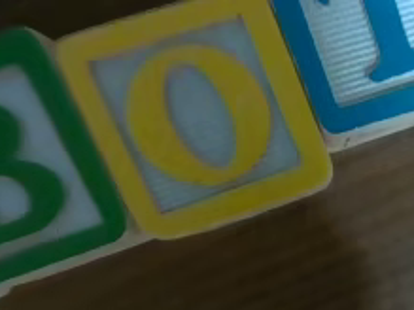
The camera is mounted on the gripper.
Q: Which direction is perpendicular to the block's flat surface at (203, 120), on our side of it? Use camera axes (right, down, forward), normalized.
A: (-0.15, -0.08, -0.99)
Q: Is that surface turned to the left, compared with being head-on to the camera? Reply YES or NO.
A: YES
